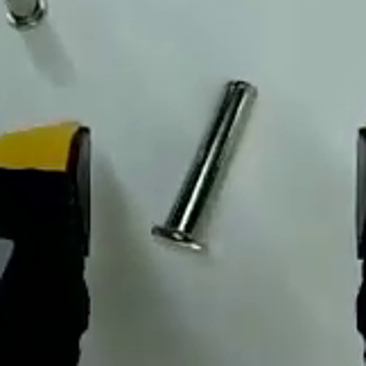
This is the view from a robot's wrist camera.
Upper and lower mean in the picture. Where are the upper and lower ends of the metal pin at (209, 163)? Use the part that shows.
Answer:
(243, 81) and (174, 244)
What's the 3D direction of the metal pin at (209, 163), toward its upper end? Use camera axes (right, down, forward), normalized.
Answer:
x=0.39, y=-0.91, z=0.15
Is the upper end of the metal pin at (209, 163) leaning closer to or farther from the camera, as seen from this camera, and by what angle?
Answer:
12° farther.
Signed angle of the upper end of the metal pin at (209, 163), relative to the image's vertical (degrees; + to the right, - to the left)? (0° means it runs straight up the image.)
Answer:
23
